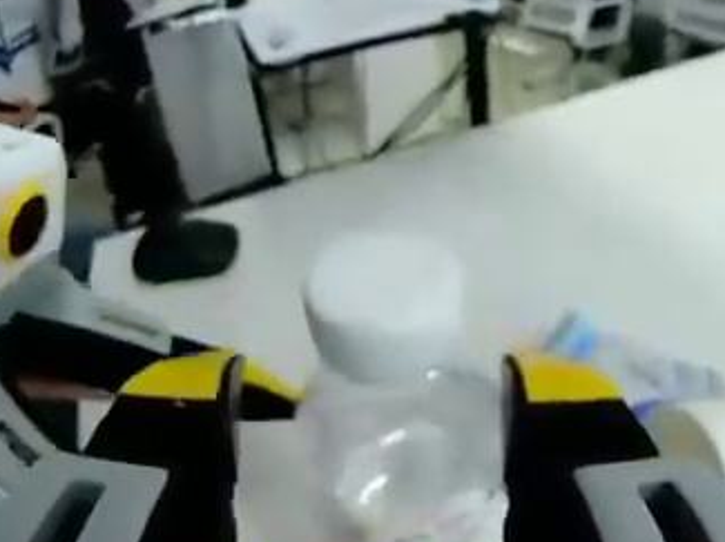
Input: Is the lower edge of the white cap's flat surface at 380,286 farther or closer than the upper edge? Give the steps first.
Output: Normal (right, down, forward): (-0.10, -0.69, -0.72)
Result: closer
